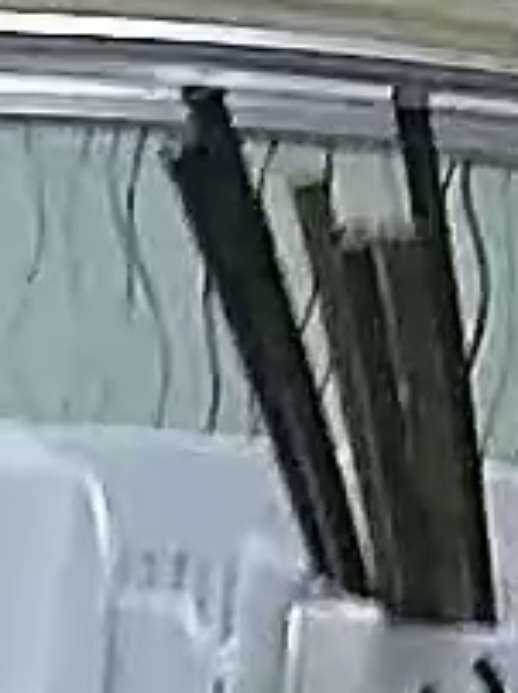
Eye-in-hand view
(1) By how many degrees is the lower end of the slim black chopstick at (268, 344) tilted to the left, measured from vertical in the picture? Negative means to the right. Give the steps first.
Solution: Ends: lower (347, 599); upper (180, 92)
Result: -18
